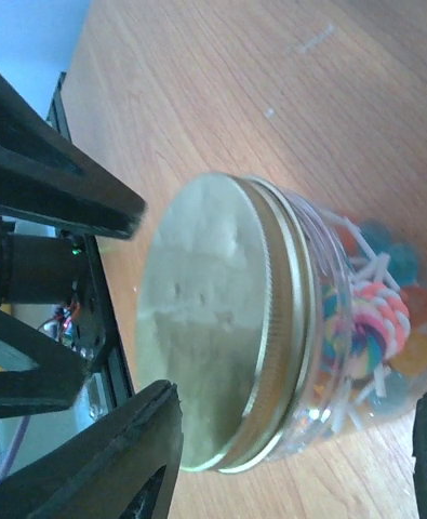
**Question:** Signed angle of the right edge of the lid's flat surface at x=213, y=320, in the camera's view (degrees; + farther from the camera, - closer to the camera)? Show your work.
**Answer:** Normal (right, down, forward): (-0.84, -0.14, -0.53)
Result: -57

